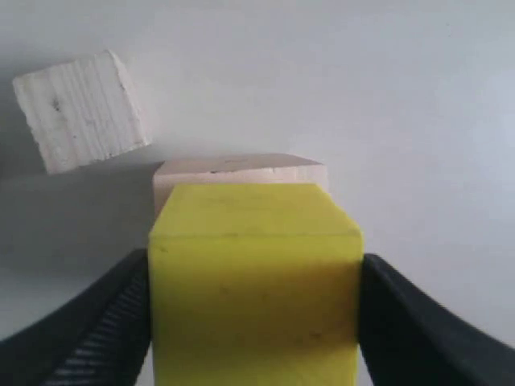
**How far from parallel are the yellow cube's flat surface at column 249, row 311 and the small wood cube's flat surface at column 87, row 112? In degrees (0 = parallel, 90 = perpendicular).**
4°

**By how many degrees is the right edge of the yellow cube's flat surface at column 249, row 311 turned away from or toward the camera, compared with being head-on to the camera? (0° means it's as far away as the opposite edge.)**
away by 4°

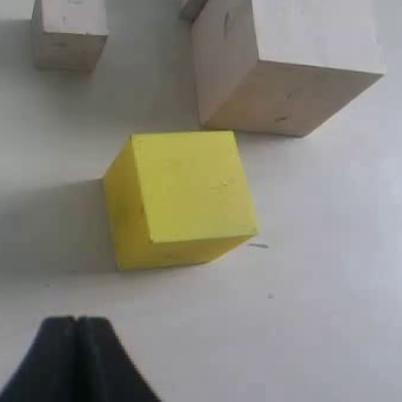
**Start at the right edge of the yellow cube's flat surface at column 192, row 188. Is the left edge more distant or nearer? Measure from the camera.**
nearer

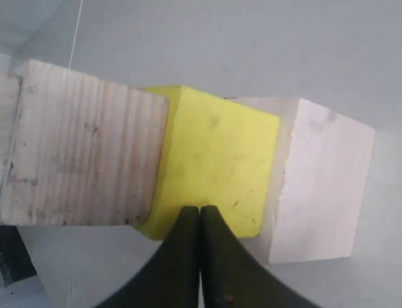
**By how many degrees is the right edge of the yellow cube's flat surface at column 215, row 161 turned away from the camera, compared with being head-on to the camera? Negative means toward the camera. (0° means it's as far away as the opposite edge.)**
38

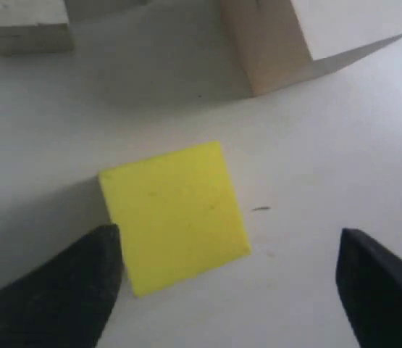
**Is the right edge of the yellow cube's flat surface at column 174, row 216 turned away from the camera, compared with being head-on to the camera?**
yes

